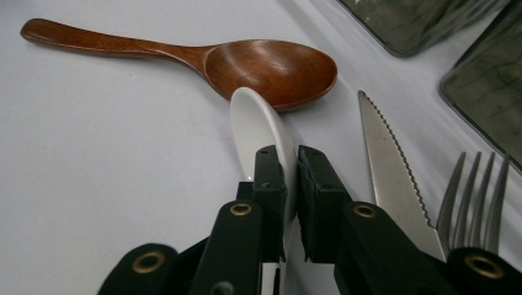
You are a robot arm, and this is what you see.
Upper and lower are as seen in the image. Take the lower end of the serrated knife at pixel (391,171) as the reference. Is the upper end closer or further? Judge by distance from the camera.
Further
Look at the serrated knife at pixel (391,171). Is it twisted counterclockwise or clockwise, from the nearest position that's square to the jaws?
CCW
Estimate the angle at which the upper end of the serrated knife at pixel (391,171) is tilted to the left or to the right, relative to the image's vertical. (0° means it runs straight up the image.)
21 degrees left
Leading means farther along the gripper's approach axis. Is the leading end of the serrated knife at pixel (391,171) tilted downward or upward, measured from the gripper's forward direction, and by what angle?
46 degrees up
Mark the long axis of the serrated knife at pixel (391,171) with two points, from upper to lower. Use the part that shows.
(360,91) and (426,263)
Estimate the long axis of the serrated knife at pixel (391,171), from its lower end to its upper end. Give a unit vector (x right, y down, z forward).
[-0.14, -0.89, 0.44]
